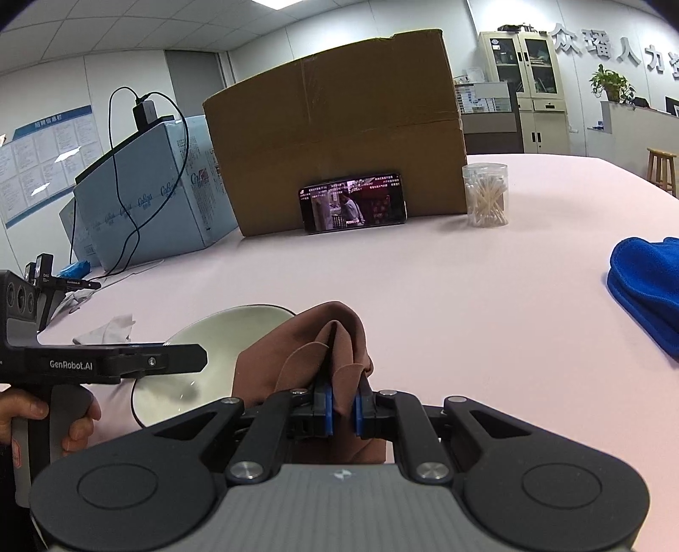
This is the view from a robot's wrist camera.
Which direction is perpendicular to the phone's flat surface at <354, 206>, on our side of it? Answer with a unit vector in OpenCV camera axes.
[-0.30, 0.27, -0.91]
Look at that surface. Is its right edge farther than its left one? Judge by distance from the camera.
no
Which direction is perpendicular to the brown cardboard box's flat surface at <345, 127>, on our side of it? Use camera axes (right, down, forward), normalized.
[-0.31, 0.47, -0.83]
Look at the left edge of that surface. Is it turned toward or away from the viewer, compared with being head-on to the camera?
away
